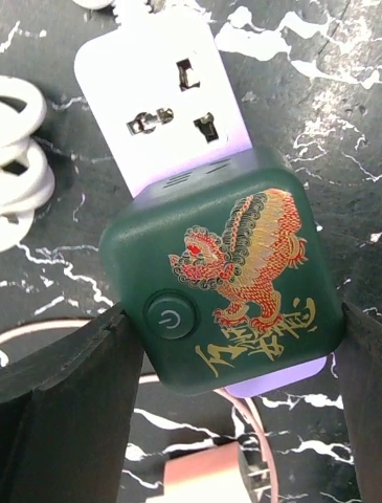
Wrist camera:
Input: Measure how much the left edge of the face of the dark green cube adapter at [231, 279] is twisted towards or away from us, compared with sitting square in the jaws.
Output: 0 degrees.
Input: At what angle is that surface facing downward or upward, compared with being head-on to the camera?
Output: Downward by 21 degrees.
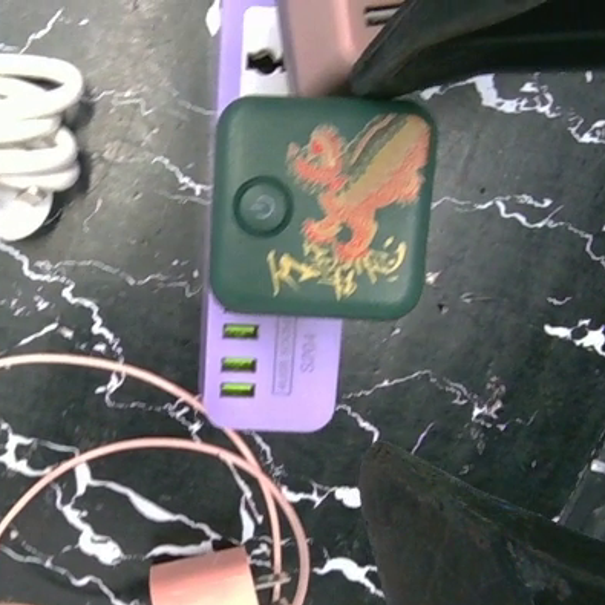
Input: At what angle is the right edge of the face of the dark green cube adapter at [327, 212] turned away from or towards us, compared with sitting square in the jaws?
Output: Towards us by 4 degrees.
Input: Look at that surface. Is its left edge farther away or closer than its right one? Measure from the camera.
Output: Closer.
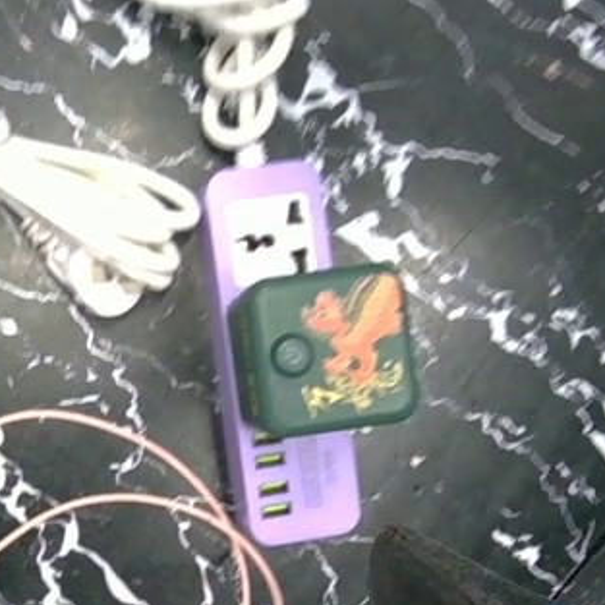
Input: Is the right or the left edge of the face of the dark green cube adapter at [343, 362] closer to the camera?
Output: The left edge.
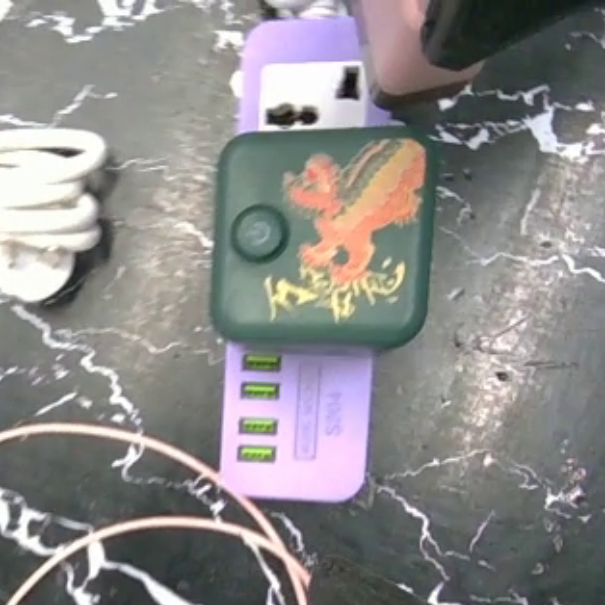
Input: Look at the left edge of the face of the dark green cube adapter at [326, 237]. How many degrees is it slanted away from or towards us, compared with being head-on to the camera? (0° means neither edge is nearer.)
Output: 0 degrees.
